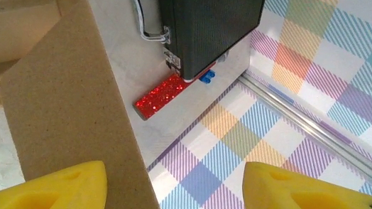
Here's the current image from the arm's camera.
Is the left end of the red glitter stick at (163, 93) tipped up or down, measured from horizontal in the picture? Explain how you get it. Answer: Ends: left (138, 113); right (187, 73)
Result: Down.
